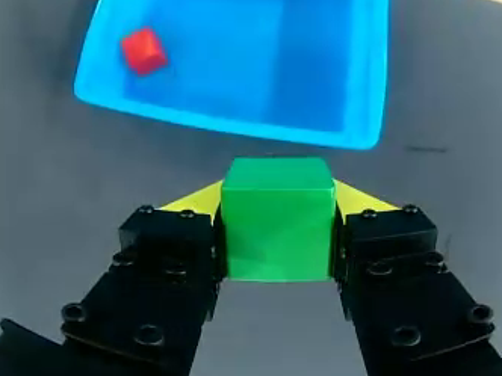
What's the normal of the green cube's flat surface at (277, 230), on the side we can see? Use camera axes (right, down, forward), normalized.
(-0.04, 0.25, -0.97)

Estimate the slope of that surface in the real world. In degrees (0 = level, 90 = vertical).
9°

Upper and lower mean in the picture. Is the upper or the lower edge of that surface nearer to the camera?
Upper

